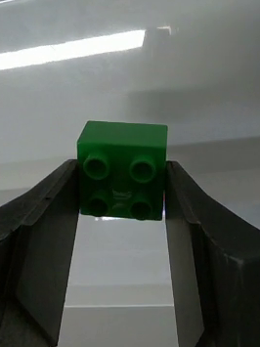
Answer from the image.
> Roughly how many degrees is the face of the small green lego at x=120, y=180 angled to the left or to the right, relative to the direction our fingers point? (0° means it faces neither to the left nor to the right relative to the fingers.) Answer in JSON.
{"direction": "left", "degrees": 5}
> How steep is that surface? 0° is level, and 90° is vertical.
4 degrees
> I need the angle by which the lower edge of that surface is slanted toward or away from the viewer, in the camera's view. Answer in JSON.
{"direction": "away", "degrees": 26}
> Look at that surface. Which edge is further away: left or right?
The left edge
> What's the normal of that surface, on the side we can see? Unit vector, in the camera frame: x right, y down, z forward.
(-0.10, 0.43, -0.90)
